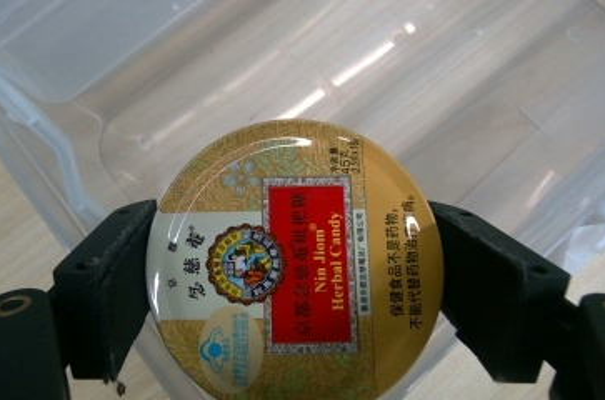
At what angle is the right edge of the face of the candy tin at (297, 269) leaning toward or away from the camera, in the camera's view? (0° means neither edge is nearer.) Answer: away from the camera by 6 degrees
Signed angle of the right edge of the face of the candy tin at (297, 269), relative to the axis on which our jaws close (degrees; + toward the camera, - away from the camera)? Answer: 1
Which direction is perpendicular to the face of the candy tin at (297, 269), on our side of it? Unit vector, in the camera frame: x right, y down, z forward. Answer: (0.12, -0.12, -0.99)
